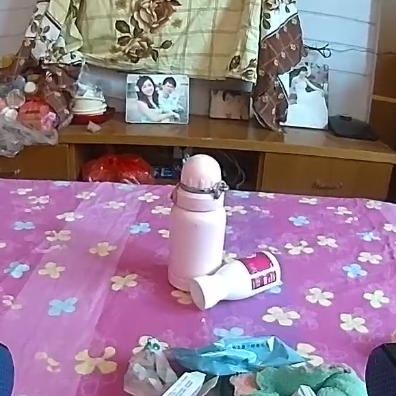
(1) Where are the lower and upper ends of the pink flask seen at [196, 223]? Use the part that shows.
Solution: [188, 291] and [204, 154]
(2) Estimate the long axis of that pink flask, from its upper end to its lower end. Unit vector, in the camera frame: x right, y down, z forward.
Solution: x=-0.11, y=0.96, z=0.26
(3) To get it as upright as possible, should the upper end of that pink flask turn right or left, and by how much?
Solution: Turn it left by 3°.
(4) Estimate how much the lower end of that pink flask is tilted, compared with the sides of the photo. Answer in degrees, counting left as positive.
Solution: 7
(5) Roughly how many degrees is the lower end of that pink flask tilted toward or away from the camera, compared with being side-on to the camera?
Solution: Away from the camera by 19°.
